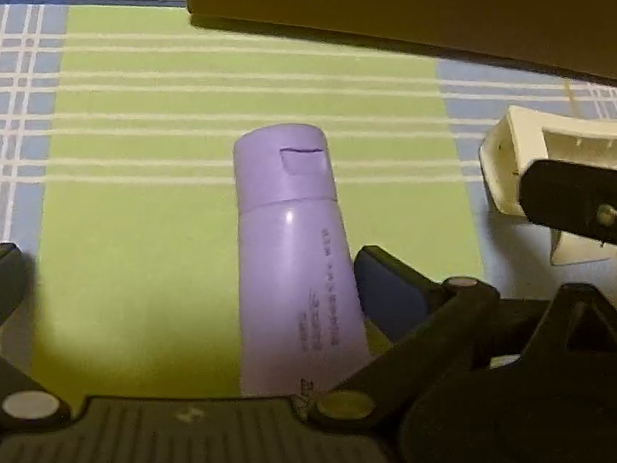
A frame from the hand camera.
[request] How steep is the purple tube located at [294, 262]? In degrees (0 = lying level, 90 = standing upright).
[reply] 5°
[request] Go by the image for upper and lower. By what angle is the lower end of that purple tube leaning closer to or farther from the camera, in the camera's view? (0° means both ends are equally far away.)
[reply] 16° closer
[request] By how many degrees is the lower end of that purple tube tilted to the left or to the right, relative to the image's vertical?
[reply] 7° right
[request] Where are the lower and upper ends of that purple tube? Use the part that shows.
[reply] [310, 399] and [274, 125]
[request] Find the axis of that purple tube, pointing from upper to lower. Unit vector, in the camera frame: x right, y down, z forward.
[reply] [0.15, 0.94, -0.31]
